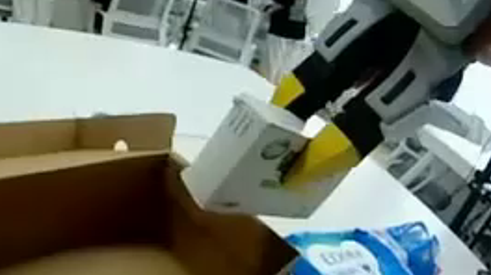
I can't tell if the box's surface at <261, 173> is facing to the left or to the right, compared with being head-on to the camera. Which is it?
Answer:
Right
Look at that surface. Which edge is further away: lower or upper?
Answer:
Lower
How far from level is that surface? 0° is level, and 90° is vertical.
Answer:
83 degrees
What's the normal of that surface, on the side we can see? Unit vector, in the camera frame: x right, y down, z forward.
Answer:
x=0.49, y=0.59, z=-0.64
